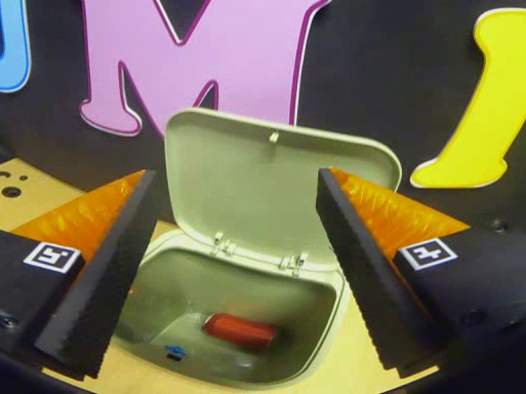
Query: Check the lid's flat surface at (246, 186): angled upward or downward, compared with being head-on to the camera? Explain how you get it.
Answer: Normal (right, down, forward): (-0.35, 0.64, -0.68)
Result: Downward
